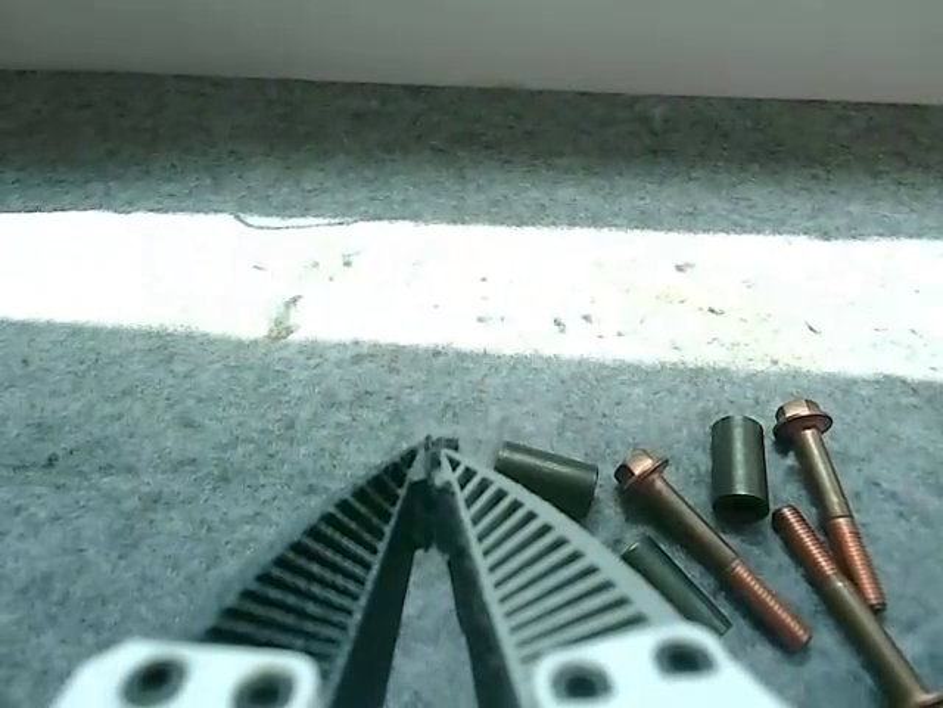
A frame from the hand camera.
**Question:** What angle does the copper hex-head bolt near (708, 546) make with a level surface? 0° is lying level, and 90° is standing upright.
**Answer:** 5 deg

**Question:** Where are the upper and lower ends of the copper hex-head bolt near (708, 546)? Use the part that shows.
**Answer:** (623, 460) and (805, 645)

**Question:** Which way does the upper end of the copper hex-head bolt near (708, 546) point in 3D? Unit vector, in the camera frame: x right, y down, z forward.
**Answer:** (-0.61, -0.66, 0.44)

